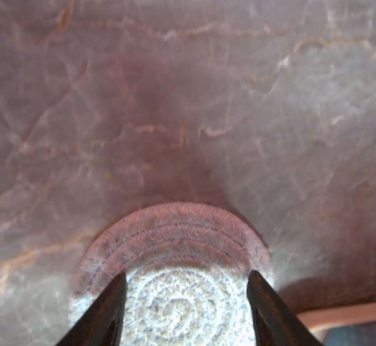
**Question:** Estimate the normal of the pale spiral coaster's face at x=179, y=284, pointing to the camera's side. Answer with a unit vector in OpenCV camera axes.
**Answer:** (0.07, 0.18, -0.98)

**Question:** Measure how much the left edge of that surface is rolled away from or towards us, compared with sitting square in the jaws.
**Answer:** 4° towards us

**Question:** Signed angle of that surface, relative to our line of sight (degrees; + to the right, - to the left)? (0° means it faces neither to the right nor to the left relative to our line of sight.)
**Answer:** 3

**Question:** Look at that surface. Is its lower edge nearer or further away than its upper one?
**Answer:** further away

